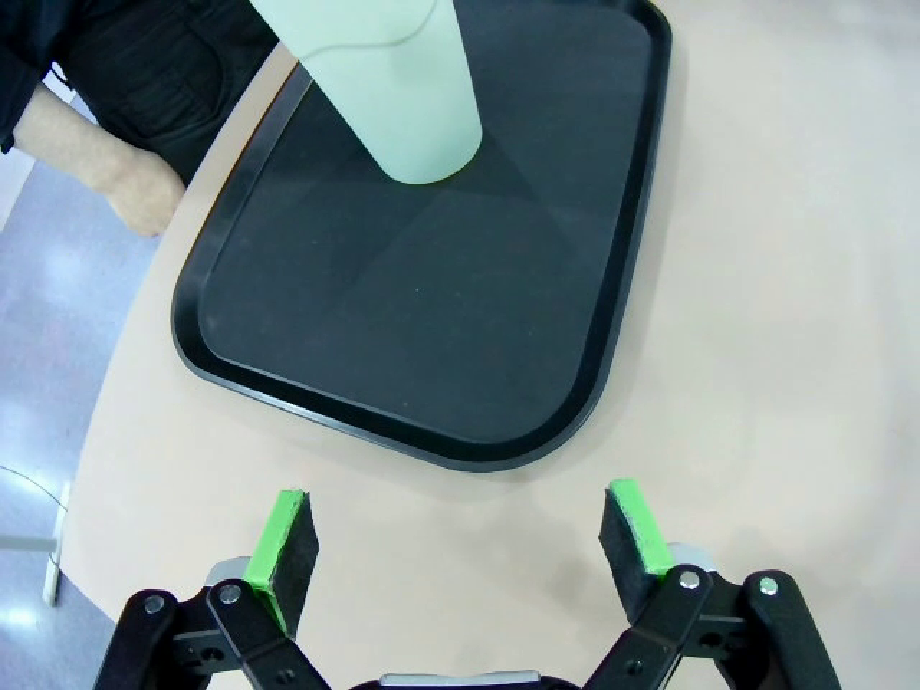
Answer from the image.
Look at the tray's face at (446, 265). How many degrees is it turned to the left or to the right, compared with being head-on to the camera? to the left by 16 deg
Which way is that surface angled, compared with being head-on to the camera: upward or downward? upward
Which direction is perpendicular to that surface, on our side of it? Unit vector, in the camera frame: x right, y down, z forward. (-0.23, -0.31, -0.92)
